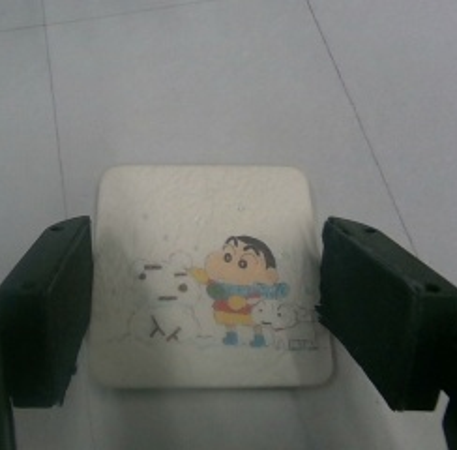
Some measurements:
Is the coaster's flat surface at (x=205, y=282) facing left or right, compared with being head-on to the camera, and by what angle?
5° right
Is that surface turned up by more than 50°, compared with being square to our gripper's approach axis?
no
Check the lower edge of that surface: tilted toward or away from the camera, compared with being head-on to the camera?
toward the camera
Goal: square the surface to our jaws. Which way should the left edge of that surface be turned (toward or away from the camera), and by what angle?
0°
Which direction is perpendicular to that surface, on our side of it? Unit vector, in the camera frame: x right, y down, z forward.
x=0.13, y=-0.33, z=-0.94
